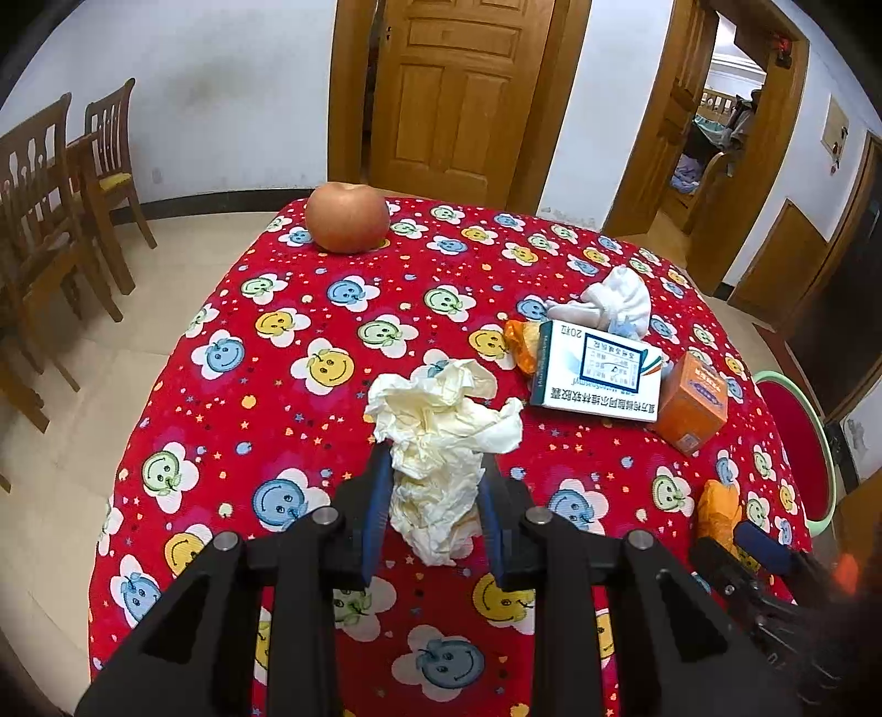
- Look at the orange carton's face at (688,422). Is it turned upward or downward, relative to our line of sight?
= down
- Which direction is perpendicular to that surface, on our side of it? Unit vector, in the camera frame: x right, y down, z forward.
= x=-0.63, y=0.48, z=-0.61
